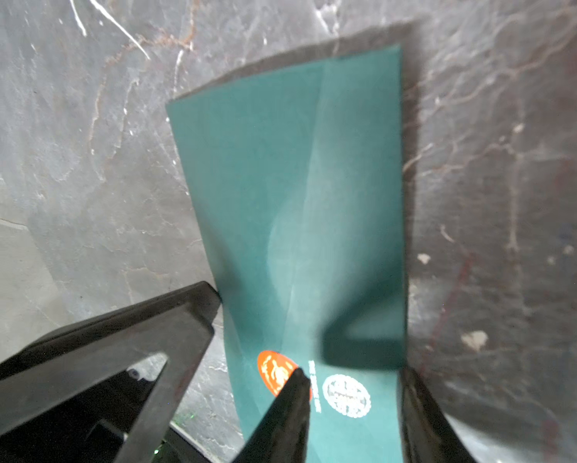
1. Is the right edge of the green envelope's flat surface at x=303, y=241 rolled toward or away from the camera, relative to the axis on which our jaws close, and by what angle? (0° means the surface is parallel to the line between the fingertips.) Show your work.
Normal (right, down, forward): x=-0.67, y=0.31, z=-0.67
Line between the fingertips: x=0.97, y=0.01, z=-0.26
Result: toward by 28 degrees
